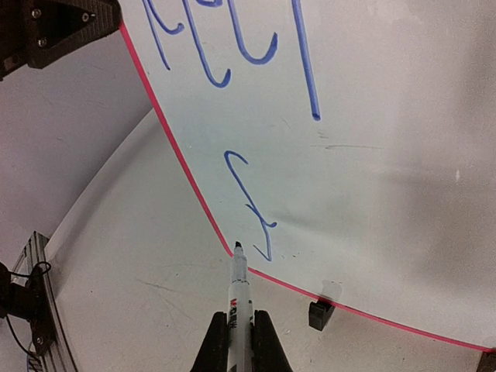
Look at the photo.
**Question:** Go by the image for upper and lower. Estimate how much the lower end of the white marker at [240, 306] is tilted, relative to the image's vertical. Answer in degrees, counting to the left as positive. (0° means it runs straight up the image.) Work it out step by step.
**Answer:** Ends: lower [239, 371]; upper [241, 242]
Result: 1

